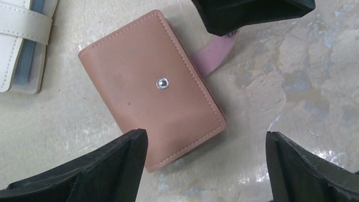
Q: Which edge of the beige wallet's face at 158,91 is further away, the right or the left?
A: The left edge.
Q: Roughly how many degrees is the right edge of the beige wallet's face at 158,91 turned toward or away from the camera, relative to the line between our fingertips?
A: Away from the camera by 1 degree.
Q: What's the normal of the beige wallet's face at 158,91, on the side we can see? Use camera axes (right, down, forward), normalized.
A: (-0.12, -0.04, -0.99)
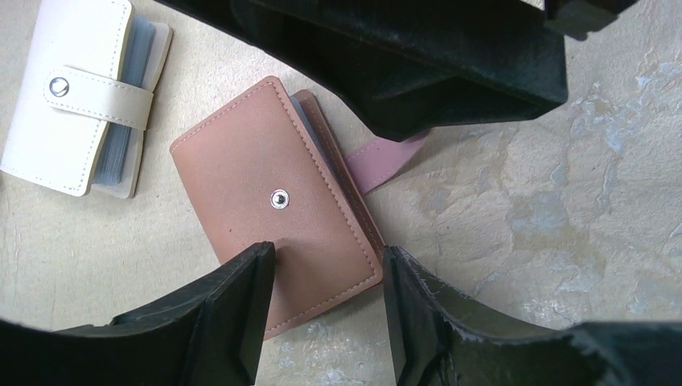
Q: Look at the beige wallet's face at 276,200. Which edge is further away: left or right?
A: The left edge.
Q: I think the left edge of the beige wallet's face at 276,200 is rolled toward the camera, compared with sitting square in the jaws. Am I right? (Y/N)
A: N
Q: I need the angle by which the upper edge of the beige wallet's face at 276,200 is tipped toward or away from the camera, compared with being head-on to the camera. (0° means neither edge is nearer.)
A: Away from the camera by 1 degree.
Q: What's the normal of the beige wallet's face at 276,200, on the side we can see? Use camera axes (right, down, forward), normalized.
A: (-0.25, -0.03, -0.97)
